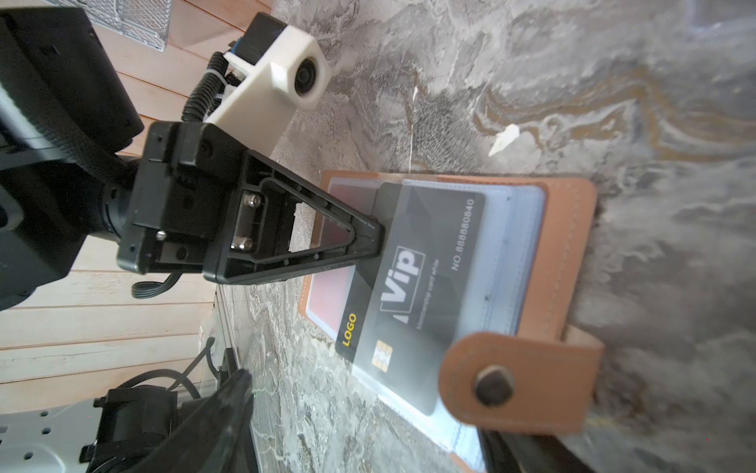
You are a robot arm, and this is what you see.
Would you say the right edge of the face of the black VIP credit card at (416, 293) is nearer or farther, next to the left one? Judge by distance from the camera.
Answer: nearer
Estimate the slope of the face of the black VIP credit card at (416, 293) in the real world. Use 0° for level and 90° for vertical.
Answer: 5°
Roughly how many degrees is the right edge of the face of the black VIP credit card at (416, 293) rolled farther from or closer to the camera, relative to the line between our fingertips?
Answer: 48° closer
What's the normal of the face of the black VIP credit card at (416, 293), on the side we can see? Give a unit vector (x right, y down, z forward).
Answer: x=-0.71, y=-0.10, z=-0.70
